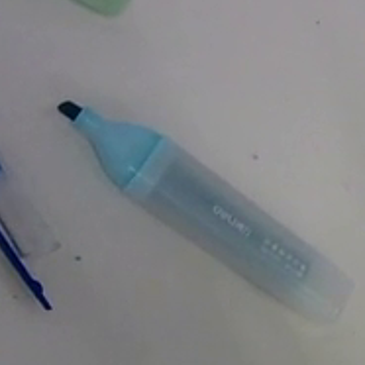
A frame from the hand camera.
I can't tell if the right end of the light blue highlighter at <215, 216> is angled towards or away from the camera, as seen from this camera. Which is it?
Away from the camera.
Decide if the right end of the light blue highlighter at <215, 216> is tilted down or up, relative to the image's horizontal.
Down.
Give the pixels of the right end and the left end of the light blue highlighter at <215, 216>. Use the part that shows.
<343, 307> and <60, 106>
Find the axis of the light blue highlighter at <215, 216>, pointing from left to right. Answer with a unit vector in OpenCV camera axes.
(0.80, 0.59, 0.15)
